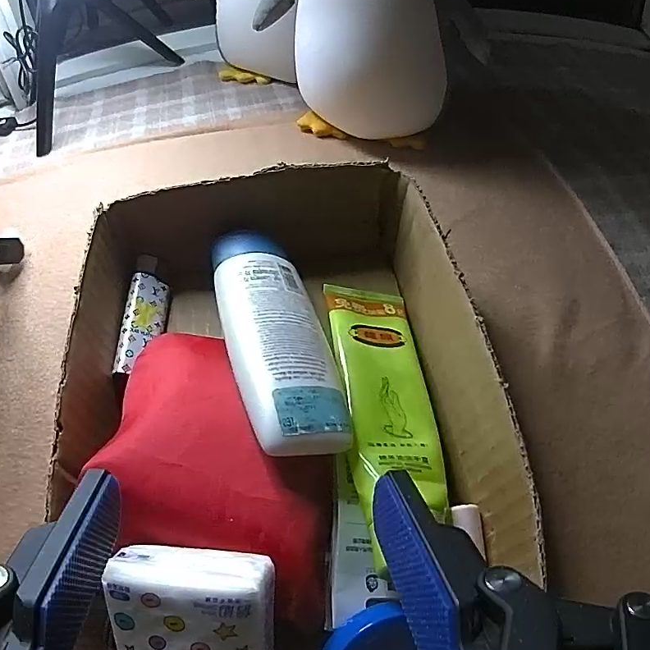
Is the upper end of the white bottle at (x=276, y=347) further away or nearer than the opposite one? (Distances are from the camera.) Further away
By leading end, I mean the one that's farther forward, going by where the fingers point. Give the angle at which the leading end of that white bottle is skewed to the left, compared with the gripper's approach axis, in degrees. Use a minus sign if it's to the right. 15
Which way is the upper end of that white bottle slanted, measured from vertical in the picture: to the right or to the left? Left
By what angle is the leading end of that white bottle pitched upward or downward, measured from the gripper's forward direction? Up by 31°
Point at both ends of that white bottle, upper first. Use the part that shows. (x=231, y=233) and (x=319, y=462)
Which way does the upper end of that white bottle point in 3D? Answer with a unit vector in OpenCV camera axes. (-0.33, -0.66, 0.67)
